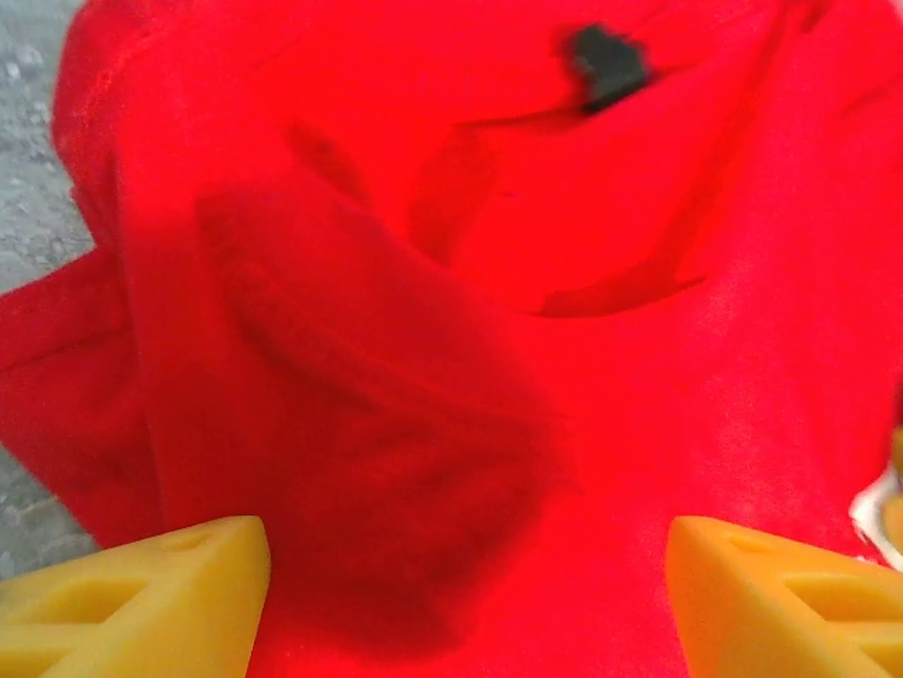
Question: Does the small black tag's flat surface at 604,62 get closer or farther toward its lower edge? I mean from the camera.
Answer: Closer

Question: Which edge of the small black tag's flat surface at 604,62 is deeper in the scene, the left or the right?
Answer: The right edge

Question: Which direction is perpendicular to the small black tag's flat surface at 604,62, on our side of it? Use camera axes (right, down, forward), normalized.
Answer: (0.33, -0.07, -0.94)

